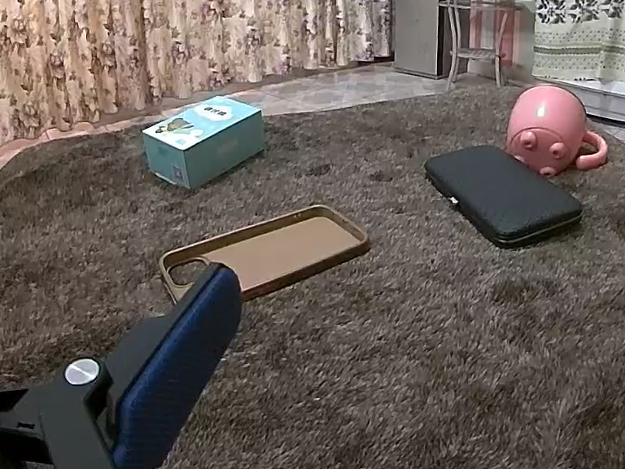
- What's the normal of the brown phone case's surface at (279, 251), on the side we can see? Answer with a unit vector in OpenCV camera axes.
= (-0.08, -0.86, -0.50)
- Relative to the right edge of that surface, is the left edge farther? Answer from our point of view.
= Yes.
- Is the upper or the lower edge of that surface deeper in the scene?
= Upper.
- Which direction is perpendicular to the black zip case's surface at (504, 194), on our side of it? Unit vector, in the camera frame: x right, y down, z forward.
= (-0.18, -0.82, -0.54)
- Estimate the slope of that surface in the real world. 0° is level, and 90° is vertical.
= 5 degrees.
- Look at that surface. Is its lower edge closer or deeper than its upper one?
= Closer.
